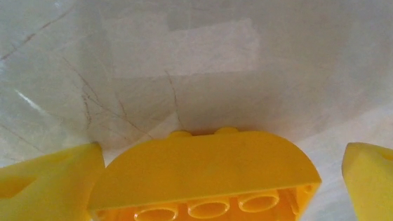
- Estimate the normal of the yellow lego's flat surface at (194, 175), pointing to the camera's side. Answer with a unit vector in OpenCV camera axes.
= (-0.04, -0.67, -0.75)
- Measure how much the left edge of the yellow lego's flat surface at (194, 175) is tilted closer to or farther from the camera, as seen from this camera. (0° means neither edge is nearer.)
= farther by 3°
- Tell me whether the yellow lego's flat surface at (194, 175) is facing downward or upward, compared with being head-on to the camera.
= up
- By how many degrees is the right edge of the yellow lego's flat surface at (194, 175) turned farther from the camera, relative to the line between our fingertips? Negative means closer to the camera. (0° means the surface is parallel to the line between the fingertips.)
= 1
